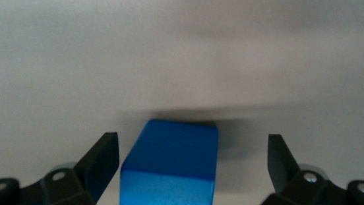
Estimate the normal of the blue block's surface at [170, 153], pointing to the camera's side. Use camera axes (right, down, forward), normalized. (0.08, -0.89, -0.45)
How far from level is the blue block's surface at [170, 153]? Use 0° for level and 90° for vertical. 90°
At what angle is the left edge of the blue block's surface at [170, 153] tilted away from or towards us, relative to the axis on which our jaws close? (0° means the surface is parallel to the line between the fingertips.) 7° towards us
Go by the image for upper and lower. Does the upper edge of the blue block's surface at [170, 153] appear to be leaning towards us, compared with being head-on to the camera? no
